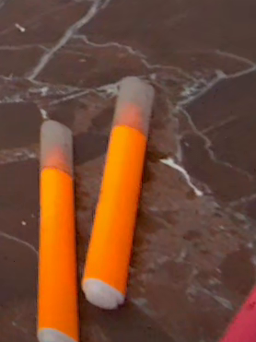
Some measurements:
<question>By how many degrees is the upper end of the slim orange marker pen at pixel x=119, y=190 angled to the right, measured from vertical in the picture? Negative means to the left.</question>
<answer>10</answer>
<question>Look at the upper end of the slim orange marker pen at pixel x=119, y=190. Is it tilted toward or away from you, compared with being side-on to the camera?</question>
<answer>away</answer>
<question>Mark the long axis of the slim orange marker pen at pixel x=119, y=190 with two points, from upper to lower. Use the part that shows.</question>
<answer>x=138, y=78 and x=99, y=306</answer>
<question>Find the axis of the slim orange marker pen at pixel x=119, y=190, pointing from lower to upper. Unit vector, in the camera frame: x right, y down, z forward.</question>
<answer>(0.17, -0.76, 0.62)</answer>
